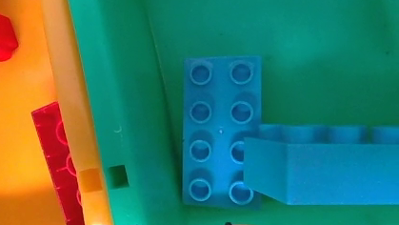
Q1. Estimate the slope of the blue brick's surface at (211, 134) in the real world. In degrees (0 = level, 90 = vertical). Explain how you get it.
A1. Normal (right, down, forward): (-0.11, -0.05, -0.99)
Up: (-0.10, 0.01, -0.99)
Result: 4°

